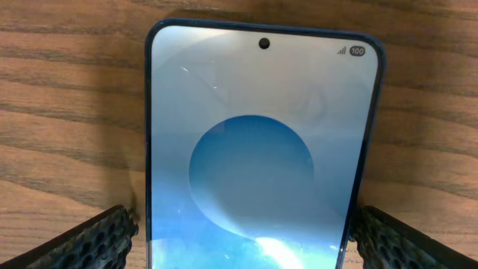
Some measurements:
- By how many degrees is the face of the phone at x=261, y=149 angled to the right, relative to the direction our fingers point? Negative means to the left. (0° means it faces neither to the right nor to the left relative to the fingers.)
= -3
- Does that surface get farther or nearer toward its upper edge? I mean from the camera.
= Nearer
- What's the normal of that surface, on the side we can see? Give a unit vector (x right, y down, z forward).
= (-0.06, 0.23, -0.97)
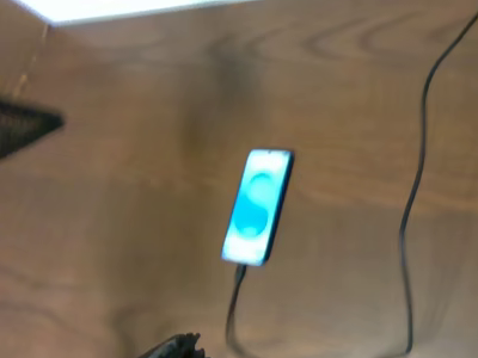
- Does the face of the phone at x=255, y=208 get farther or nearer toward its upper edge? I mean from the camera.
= Farther
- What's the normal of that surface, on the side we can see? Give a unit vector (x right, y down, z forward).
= (-0.63, -0.31, -0.71)
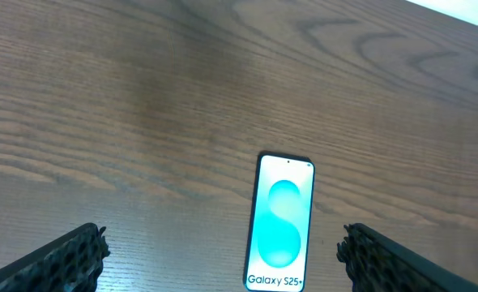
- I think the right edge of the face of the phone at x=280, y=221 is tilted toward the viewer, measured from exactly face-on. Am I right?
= Nope
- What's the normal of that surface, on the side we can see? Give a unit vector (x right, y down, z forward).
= (0.28, -0.12, -0.95)
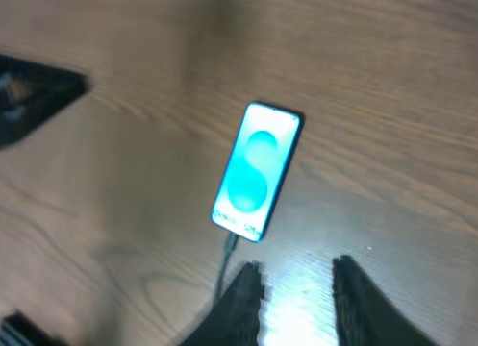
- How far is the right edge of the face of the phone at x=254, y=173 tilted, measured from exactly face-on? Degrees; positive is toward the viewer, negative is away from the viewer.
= 29
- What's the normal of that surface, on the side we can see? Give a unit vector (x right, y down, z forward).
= (-0.53, -0.06, -0.85)
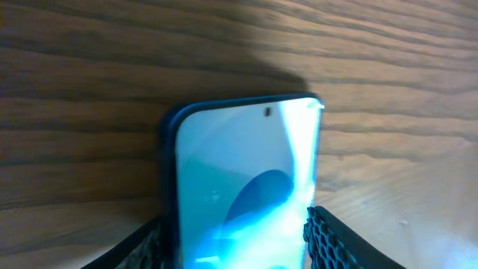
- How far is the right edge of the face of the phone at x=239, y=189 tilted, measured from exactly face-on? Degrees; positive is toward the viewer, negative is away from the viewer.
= -30
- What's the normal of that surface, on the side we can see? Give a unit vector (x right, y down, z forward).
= (0.46, 0.18, -0.87)
